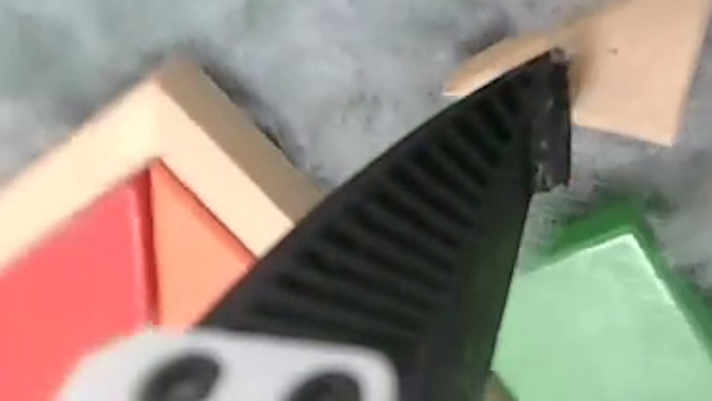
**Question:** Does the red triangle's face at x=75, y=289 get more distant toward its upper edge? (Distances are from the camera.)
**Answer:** No

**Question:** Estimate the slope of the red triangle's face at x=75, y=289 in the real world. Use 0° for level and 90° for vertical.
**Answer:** 1°

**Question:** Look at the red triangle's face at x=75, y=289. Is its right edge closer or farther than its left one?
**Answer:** Closer

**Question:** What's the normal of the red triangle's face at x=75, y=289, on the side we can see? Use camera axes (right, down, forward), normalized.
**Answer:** [-0.35, 0.58, -0.74]

